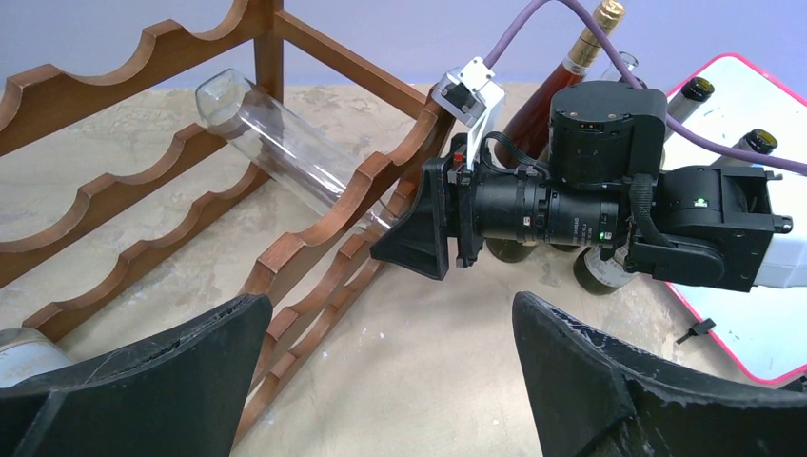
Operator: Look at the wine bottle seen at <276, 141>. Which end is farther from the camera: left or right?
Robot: The left end
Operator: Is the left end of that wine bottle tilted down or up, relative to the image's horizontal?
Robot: Up
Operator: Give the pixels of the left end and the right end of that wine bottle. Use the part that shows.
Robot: <201, 83> and <343, 192>
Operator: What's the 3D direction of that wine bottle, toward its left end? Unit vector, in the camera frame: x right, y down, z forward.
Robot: [-0.78, -0.59, 0.20]
